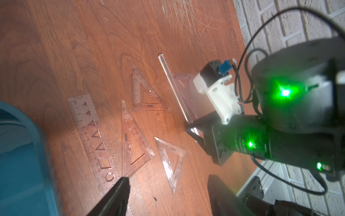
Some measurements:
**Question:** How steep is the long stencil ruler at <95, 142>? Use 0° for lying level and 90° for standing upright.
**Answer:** 0°

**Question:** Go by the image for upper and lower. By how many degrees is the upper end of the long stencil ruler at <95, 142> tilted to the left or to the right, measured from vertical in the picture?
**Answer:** 19° left

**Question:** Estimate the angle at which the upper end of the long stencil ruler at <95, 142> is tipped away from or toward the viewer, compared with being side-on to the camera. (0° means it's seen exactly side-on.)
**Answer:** 5° toward

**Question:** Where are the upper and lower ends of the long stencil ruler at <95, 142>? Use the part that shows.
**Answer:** <79, 95> and <111, 190>

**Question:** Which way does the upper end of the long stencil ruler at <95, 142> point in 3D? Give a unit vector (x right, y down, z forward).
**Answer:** x=-0.31, y=-0.95, z=-0.04

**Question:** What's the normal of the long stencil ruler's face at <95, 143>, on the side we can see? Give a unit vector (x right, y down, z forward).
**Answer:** x=0.50, y=-0.13, z=-0.86

